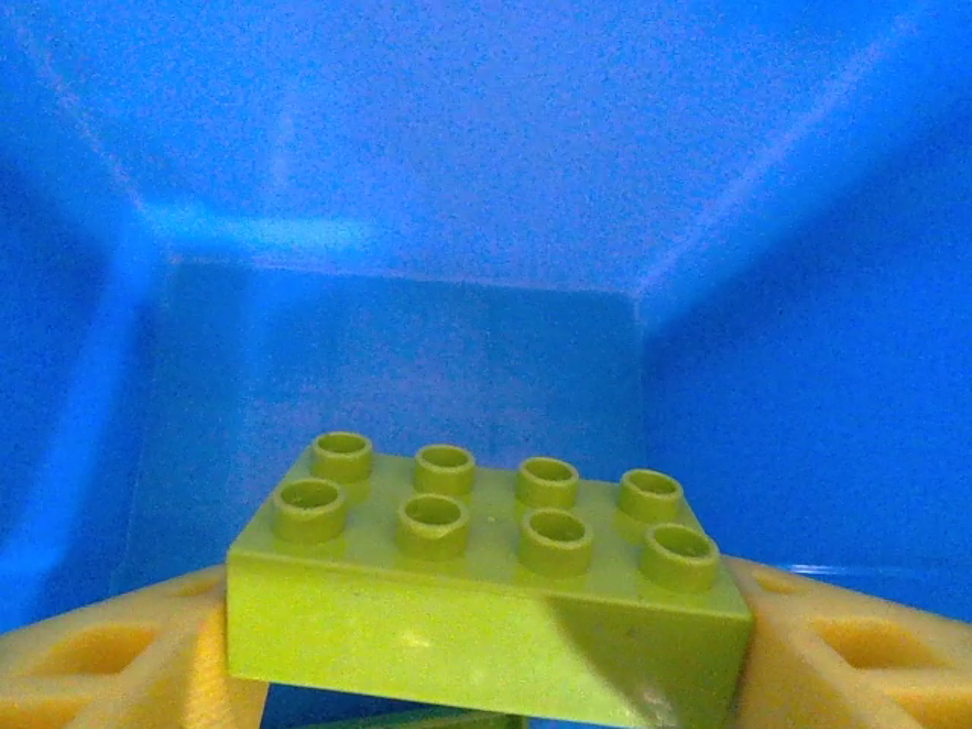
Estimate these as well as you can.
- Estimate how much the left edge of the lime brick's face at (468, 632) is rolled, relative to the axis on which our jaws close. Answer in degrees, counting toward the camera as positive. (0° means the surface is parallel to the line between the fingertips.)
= -2
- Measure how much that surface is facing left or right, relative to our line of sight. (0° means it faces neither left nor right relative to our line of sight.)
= left by 4 degrees
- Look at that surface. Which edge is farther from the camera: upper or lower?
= lower
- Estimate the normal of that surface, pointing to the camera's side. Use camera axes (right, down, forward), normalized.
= [-0.03, 0.23, -0.97]
